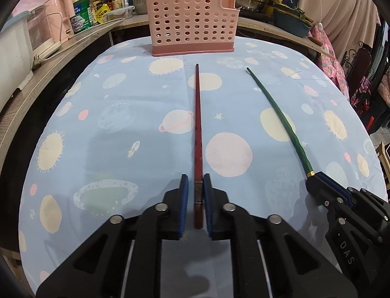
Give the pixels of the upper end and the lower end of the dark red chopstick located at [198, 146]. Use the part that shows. [196, 63] and [199, 228]
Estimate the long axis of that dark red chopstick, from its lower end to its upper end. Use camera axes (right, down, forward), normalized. x=0.00, y=-0.86, z=0.51
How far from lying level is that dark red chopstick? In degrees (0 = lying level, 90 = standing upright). 0 degrees
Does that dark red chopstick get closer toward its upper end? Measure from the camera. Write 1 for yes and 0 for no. 0
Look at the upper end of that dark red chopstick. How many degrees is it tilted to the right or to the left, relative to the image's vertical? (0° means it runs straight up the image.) 1 degree to the left
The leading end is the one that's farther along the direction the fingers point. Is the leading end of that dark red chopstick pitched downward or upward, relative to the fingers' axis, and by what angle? 40 degrees upward
